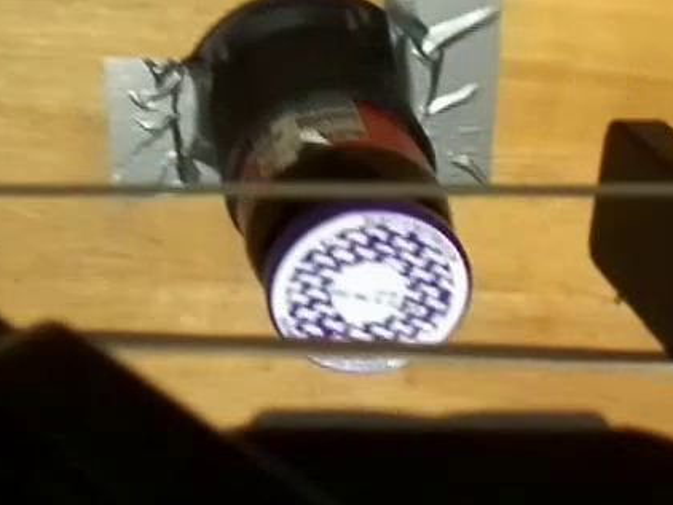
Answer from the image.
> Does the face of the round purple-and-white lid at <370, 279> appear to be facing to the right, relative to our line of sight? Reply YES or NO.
YES
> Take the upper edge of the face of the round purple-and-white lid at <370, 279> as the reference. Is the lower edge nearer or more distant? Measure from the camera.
More distant
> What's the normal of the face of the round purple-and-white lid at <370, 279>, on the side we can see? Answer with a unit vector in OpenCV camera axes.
x=0.19, y=0.59, z=-0.78
